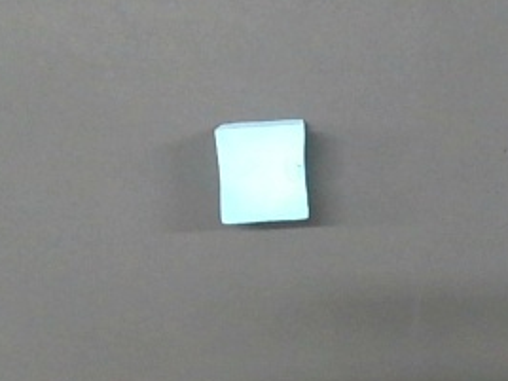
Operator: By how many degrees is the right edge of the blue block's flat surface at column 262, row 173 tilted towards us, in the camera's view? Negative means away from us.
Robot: 3
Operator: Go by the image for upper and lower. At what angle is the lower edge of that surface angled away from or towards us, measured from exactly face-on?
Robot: Away by 6°
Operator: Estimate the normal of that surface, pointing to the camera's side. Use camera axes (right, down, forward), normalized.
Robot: [-0.06, 0.12, -0.99]
